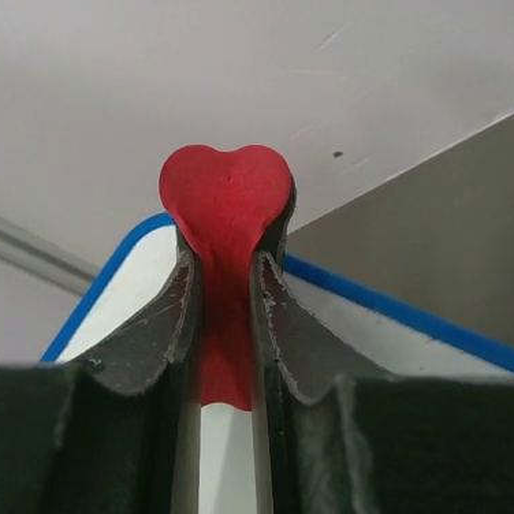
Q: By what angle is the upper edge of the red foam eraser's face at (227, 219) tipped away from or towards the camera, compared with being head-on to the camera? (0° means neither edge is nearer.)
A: 12° away from the camera.
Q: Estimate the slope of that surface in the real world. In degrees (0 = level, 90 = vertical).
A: 65°.
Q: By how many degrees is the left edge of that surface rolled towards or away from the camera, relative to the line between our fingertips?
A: 2° towards the camera.
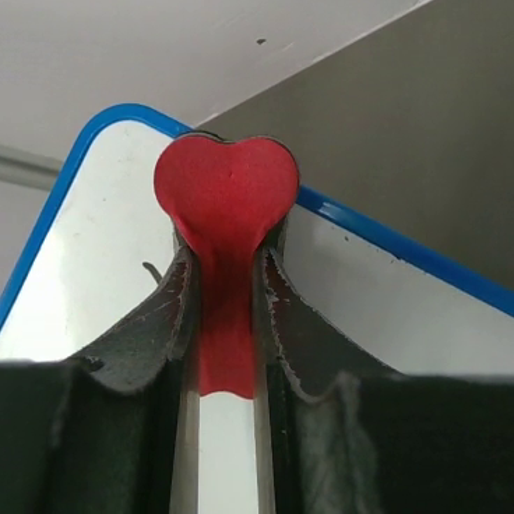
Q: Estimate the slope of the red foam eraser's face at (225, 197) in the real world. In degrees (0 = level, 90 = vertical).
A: 64°.
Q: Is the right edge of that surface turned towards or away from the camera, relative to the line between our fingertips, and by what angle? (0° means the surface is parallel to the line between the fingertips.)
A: 4° away from the camera.
